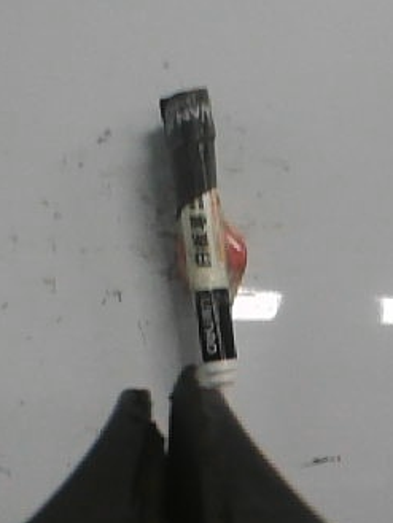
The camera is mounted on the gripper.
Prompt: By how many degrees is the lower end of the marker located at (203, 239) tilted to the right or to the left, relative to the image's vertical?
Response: 8 deg to the right

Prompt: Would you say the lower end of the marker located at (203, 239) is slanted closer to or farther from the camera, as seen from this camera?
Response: Farther from the camera

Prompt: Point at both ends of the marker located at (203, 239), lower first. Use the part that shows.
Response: (223, 386) and (183, 90)

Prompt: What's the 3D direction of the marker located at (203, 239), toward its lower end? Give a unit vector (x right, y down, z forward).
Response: [0.13, 0.97, 0.20]

